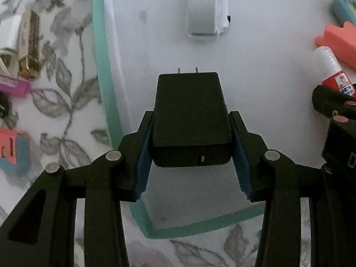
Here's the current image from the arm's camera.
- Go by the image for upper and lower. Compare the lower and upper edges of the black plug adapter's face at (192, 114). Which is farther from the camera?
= upper
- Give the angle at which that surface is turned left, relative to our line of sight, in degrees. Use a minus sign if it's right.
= 3
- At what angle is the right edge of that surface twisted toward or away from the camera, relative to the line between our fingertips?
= toward by 3°
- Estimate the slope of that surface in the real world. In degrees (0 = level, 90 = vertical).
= 29°
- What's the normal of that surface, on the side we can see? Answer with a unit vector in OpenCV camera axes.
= (-0.09, -0.51, -0.86)
